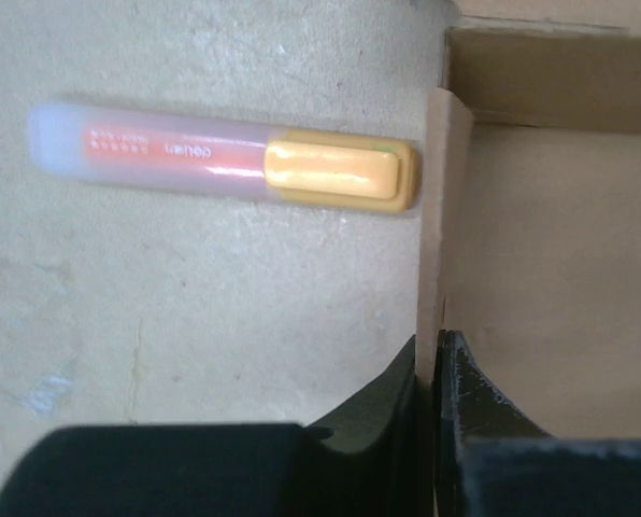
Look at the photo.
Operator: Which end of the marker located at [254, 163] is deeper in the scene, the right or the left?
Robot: Left.
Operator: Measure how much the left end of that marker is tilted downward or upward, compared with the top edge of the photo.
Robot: 7° up.
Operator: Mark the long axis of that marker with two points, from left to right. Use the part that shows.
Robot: [28, 135] and [418, 183]
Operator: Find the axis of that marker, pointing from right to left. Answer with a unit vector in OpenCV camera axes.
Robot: (-0.95, -0.12, 0.29)
